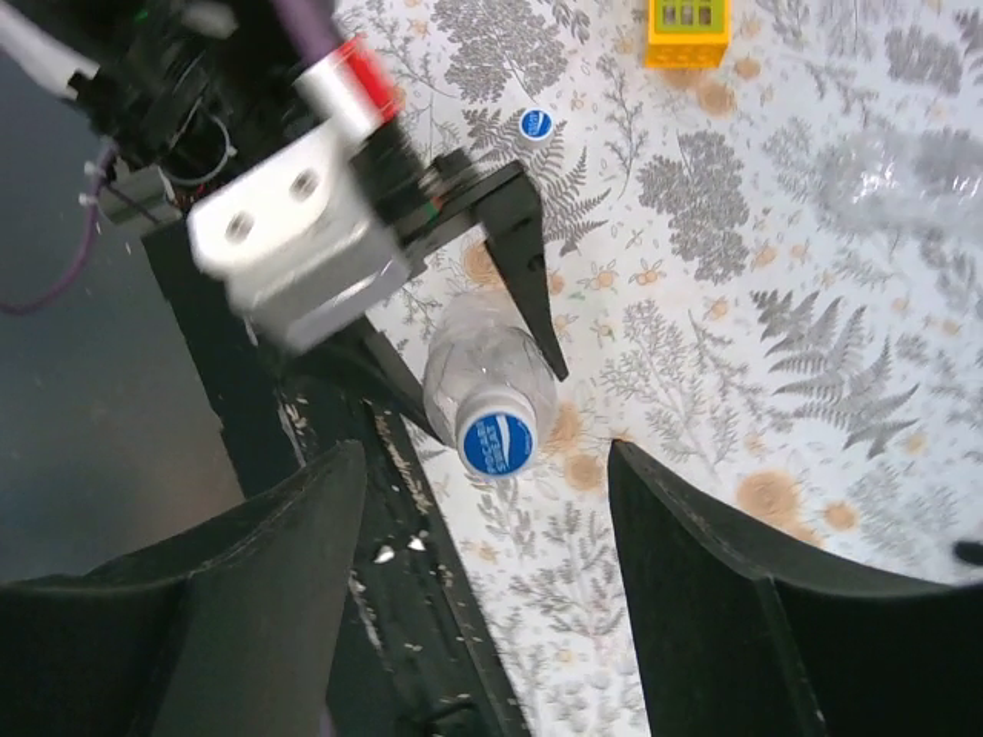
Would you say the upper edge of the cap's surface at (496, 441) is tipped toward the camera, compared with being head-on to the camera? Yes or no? yes
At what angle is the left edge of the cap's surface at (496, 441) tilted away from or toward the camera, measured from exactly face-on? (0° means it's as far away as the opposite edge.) 0°
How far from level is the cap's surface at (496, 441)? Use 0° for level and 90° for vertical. 21°
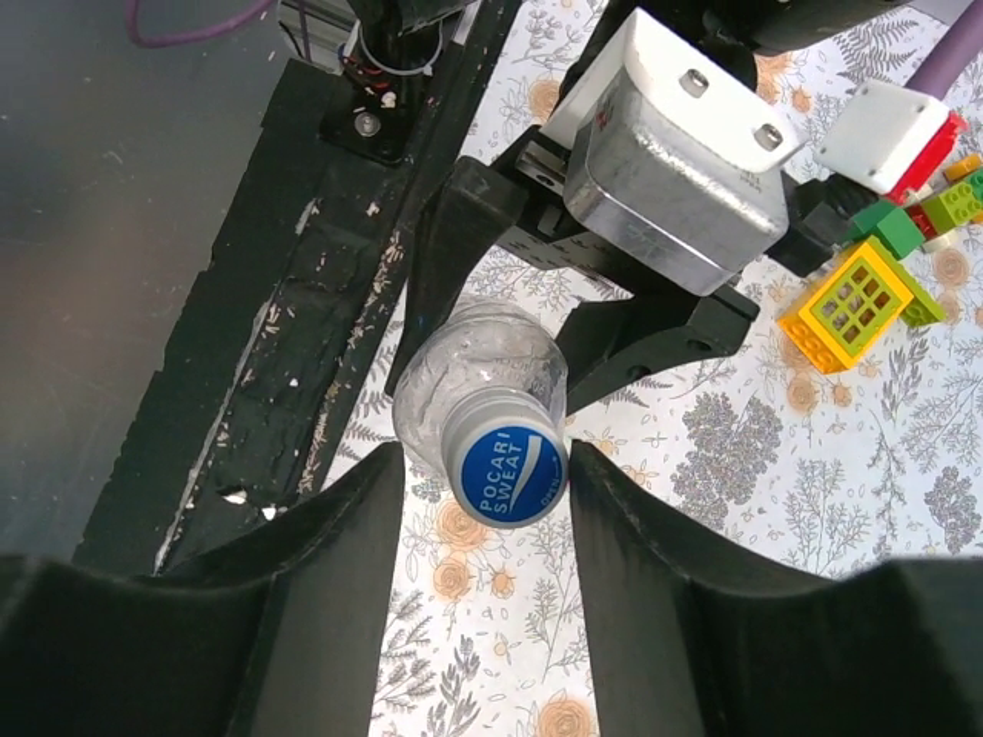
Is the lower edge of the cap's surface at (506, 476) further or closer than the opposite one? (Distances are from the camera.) further
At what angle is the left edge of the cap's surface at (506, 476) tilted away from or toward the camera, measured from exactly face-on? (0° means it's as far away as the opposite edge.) toward the camera by 8°
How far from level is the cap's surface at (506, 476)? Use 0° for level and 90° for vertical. 19°
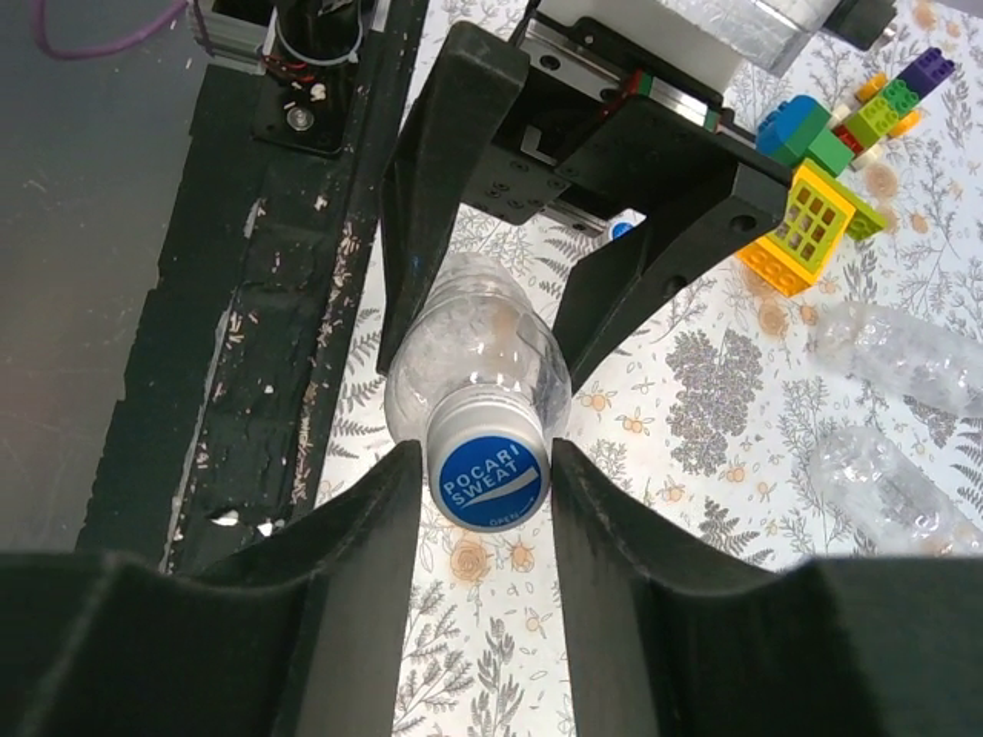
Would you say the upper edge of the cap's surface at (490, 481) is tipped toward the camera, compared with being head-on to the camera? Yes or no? yes
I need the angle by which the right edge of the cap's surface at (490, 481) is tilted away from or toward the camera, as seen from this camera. away from the camera by 4°
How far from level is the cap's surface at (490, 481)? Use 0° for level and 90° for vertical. 33°
